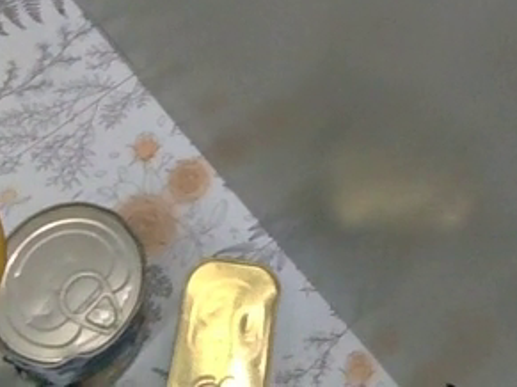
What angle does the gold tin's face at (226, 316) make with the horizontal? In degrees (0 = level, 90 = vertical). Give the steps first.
Normal (right, down, forward): (0.11, -0.31, -0.95)
Up: (0.10, -0.34, -0.93)
Result: 2°
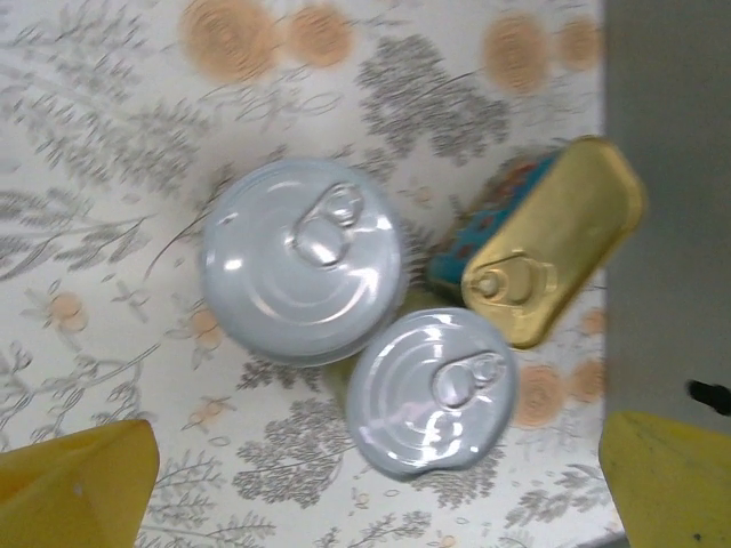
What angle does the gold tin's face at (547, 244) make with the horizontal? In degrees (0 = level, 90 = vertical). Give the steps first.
Normal (right, down, forward): (0.30, 0.14, -0.94)
Up: (0.27, 0.12, -0.96)
Result: 2°
